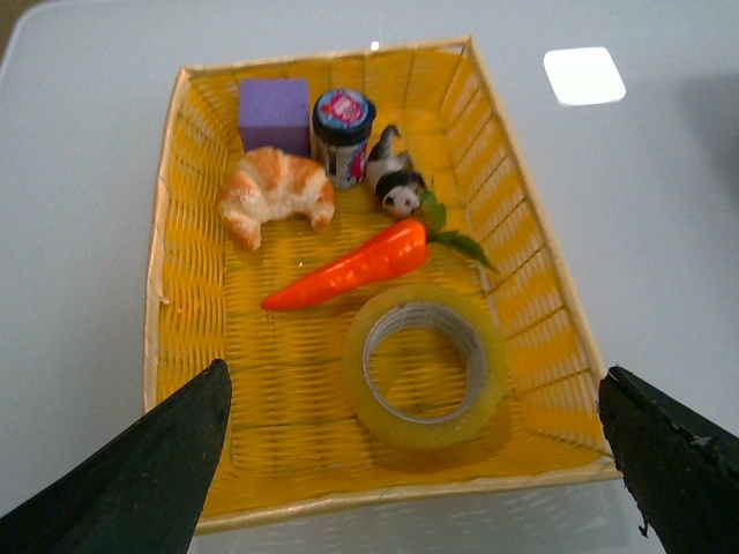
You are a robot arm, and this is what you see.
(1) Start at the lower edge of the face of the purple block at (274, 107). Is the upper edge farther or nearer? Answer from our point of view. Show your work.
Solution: Normal (right, down, forward): [0.08, -0.48, -0.87]
Result: Farther
